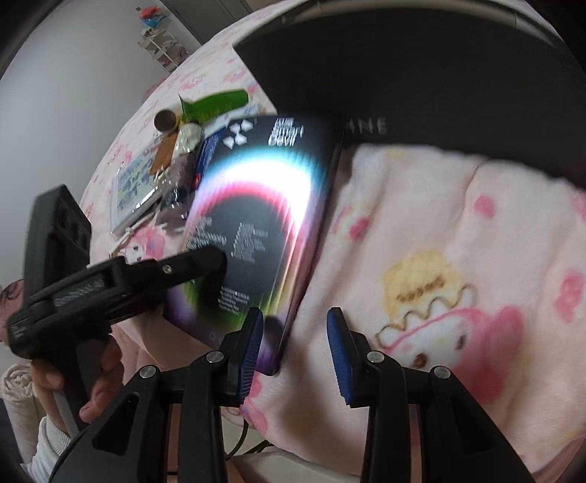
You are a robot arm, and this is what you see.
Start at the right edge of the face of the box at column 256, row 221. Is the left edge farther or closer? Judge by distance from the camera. Farther.
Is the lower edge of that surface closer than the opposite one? Yes.
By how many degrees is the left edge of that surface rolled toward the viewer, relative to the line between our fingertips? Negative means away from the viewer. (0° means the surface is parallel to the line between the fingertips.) -19
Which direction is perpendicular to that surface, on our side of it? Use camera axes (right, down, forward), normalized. (-0.32, -0.23, -0.92)
